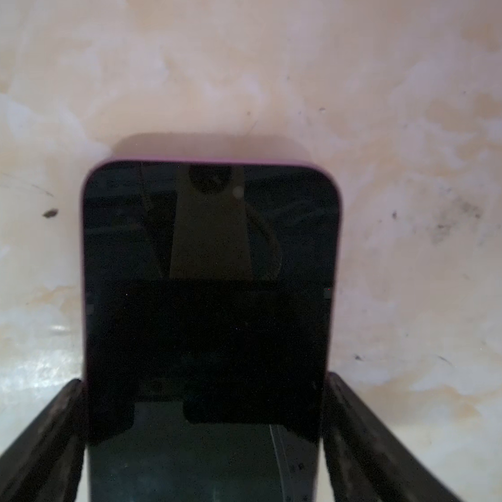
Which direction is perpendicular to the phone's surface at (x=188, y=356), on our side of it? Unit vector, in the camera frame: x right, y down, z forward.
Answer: x=0.17, y=0.23, z=-0.96
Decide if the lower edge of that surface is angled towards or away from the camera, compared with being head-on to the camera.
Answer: Away
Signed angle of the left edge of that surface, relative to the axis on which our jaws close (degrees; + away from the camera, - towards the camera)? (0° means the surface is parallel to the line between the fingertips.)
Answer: 0
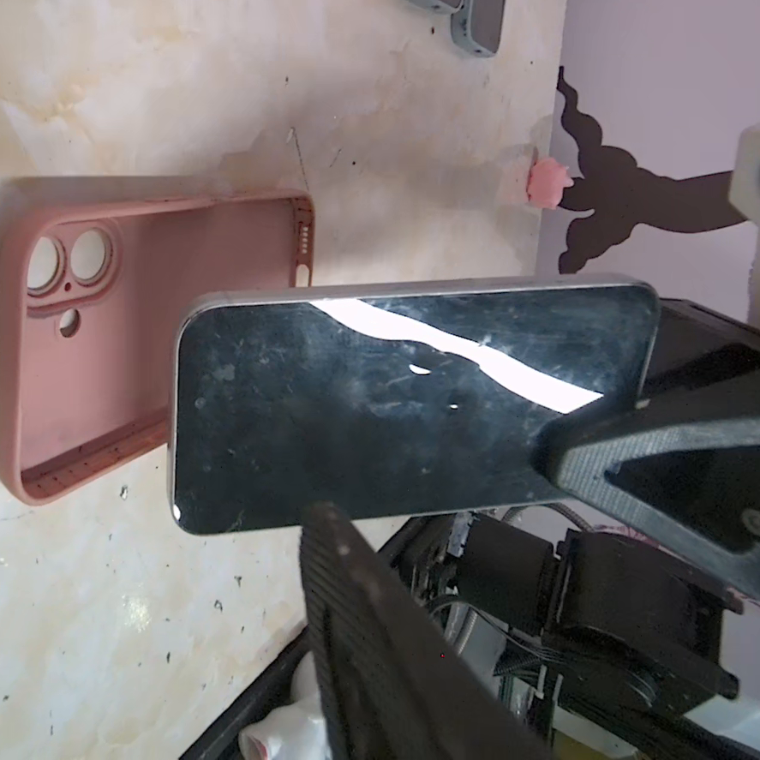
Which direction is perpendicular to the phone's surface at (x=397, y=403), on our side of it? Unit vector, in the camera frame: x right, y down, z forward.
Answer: x=0.47, y=0.46, z=-0.75
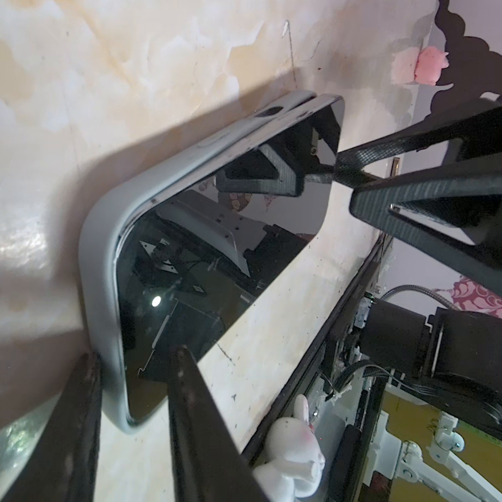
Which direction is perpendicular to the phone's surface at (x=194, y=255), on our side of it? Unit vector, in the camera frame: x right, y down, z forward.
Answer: x=0.87, y=0.32, z=-0.37
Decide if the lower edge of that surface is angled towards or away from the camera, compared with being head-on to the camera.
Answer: Away
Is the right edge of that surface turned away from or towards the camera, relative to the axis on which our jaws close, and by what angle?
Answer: Away by 44°
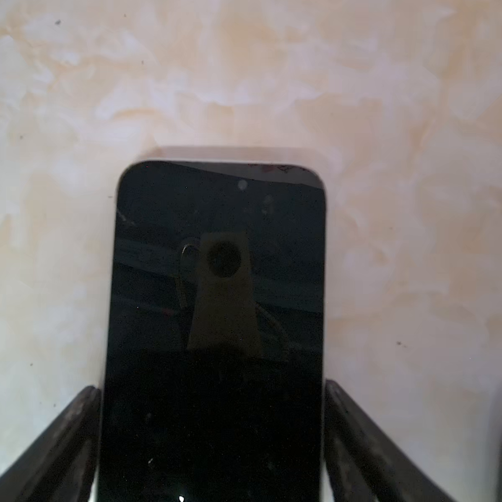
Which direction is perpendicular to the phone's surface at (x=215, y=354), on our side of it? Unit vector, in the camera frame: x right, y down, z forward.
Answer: x=0.12, y=0.00, z=-0.99
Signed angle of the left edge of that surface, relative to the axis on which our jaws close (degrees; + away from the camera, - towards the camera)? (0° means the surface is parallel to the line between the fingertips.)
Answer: 2
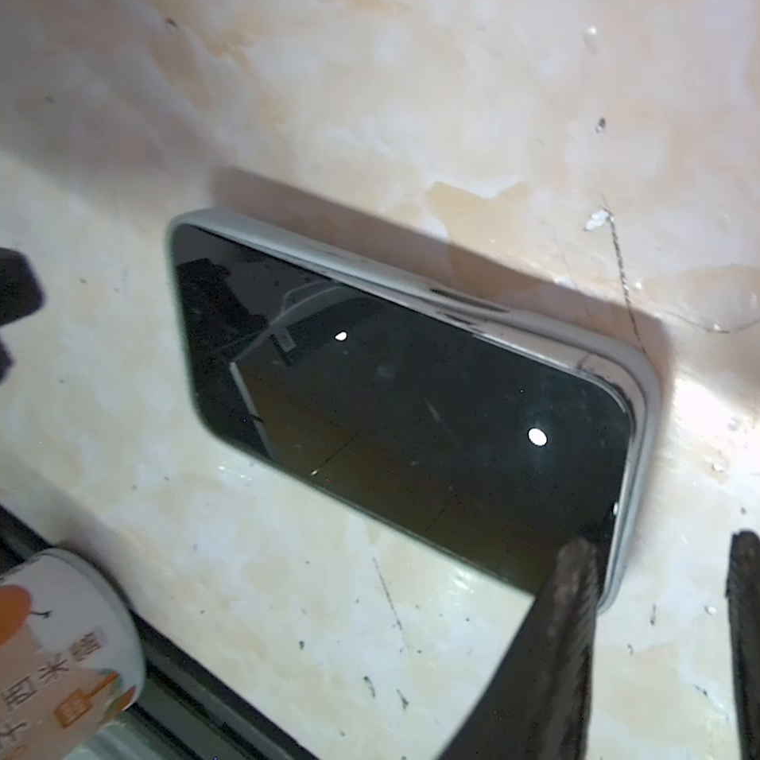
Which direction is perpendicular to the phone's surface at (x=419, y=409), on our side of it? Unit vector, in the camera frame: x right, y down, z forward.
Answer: x=-0.67, y=0.40, z=-0.63
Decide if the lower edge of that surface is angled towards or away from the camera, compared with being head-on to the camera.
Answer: Away
